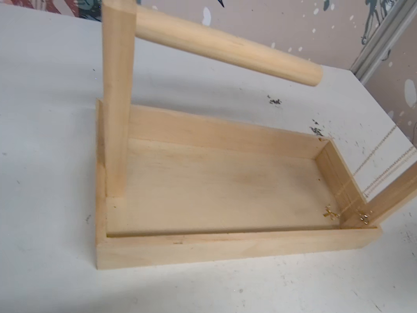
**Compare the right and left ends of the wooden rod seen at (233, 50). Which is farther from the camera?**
Right.

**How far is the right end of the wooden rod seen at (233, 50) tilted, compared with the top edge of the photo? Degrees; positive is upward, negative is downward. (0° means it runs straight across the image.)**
-17

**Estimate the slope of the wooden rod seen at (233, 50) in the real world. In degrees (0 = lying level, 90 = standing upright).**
1 deg.

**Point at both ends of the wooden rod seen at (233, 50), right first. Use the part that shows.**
(321, 78) and (136, 20)

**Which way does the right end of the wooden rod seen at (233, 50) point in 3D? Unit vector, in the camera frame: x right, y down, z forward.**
x=0.94, y=0.08, z=0.34

